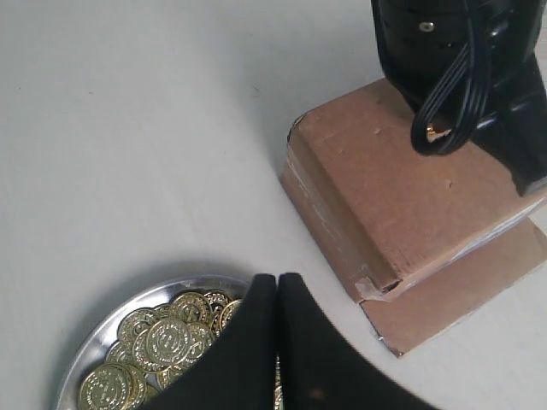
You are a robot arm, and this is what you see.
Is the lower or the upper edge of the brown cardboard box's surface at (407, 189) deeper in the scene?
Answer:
Upper.
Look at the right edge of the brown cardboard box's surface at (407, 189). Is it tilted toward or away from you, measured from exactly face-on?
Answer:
Away.
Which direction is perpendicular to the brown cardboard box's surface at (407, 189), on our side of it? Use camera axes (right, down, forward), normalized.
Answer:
(0.10, -0.37, -0.92)
